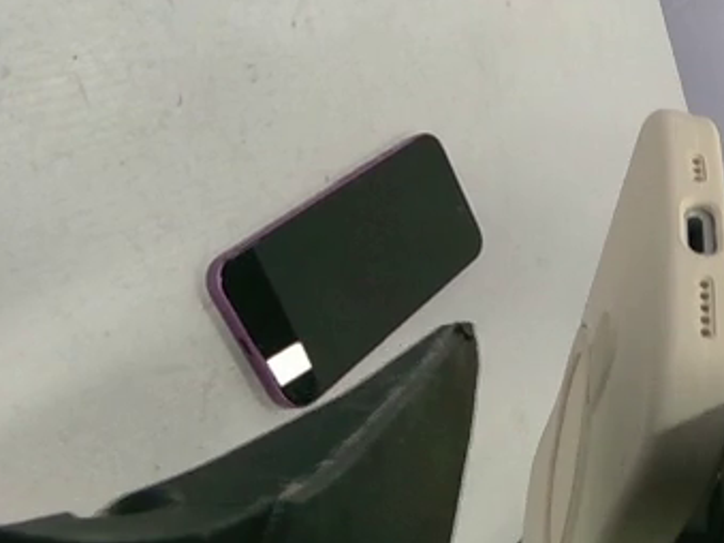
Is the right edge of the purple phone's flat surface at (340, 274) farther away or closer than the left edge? Farther away
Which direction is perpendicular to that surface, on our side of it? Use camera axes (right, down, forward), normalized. x=0.66, y=-0.09, z=-0.75
